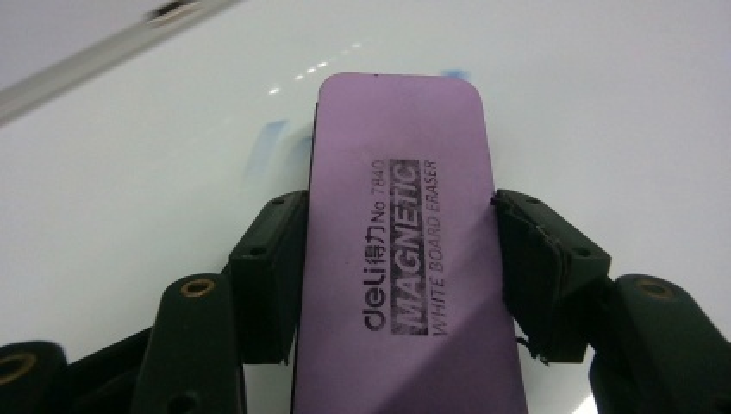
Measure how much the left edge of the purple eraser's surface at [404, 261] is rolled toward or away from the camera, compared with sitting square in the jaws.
toward the camera by 2°
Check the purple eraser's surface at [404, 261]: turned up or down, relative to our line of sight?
up
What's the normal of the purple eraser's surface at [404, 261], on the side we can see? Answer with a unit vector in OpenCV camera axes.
[0.03, -0.41, -0.91]
